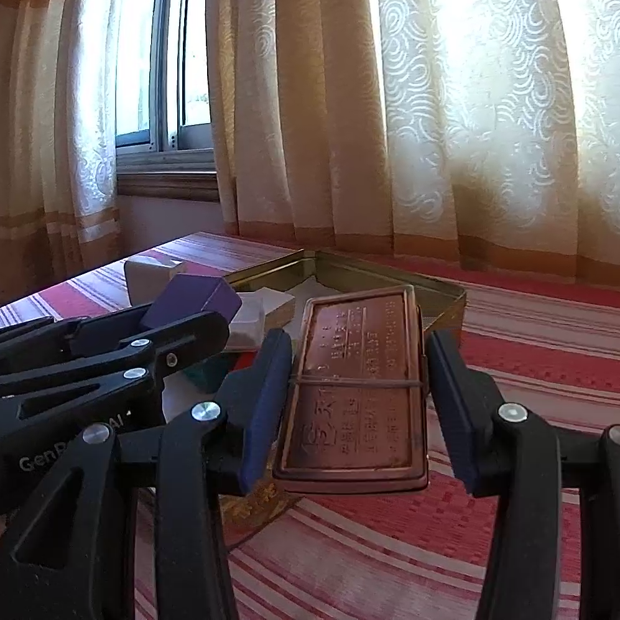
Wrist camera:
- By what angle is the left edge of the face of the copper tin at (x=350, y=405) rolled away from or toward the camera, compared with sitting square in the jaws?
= Away by 10 degrees
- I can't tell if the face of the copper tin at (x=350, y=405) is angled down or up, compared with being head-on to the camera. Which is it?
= Up
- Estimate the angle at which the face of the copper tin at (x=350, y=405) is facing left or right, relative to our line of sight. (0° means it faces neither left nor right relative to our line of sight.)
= Left by 12 degrees
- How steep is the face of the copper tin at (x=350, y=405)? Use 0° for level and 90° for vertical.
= 20 degrees
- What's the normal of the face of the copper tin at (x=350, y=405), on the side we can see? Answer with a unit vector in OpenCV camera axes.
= [-0.24, -0.71, -0.66]
